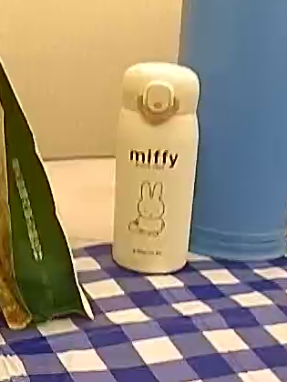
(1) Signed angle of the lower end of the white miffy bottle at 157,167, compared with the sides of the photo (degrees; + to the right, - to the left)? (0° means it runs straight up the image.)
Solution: -4
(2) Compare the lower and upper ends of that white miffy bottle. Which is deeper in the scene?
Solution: The lower end
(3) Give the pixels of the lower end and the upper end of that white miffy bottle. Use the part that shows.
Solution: 150,274 and 164,62
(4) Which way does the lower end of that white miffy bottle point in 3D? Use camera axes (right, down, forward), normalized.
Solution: [-0.06, 0.95, 0.31]
